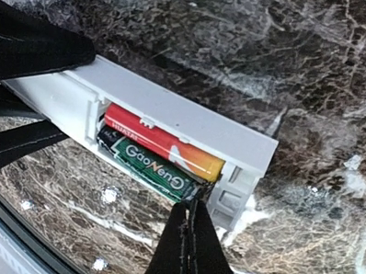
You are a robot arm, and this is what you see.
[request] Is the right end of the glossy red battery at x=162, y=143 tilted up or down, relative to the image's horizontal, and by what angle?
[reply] Down by 29°.
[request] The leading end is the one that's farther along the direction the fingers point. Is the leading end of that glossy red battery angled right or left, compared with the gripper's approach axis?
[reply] Left.
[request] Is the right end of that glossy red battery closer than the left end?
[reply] Yes.
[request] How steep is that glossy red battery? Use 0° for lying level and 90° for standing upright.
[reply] 1°.
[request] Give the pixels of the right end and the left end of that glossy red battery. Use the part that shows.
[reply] x=219, y=174 and x=106, y=110
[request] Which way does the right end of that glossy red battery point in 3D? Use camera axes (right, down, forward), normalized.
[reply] (0.86, 0.46, -0.22)
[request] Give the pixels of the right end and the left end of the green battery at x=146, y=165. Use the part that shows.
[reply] x=194, y=196 and x=99, y=132
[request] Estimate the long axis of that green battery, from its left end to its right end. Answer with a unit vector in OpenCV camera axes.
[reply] (0.83, 0.51, -0.24)
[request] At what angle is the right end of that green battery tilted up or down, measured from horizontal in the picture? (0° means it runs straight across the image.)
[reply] Down by 34°.
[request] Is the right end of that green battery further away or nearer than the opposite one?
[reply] Nearer.
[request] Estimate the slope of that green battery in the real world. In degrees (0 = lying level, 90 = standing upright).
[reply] 2°.
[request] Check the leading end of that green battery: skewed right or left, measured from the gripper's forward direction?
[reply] Left.
